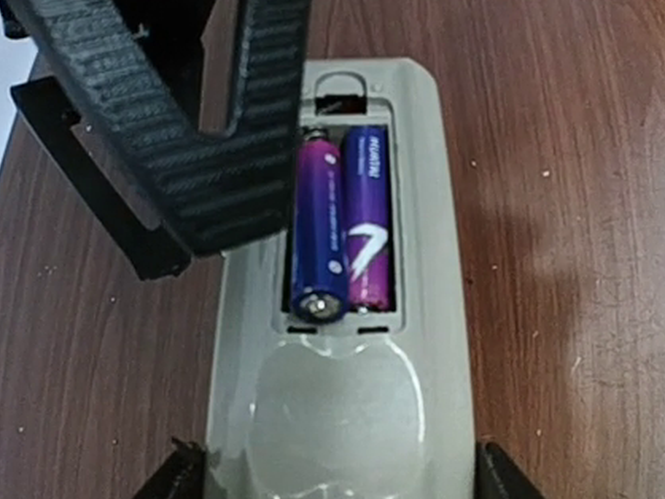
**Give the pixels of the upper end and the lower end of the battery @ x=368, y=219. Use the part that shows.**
x=361, y=127 and x=374, y=311

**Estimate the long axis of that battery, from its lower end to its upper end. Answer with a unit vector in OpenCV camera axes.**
[-0.03, -0.90, 0.43]

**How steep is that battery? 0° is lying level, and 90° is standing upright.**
6 deg

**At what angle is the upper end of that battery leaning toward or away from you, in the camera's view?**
away by 30 deg

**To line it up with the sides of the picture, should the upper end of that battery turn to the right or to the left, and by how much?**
turn it right by 4 deg

